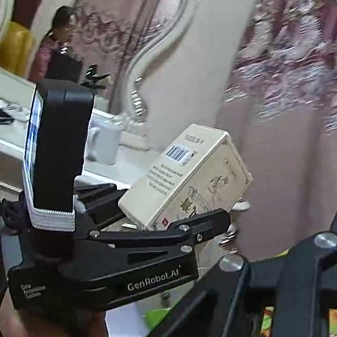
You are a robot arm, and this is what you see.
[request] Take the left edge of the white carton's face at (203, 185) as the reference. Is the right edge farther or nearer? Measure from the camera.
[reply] Farther
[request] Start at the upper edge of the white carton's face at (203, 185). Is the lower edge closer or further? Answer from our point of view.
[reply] Further
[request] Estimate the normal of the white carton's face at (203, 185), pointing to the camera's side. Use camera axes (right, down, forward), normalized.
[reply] [0.50, 0.17, -0.85]
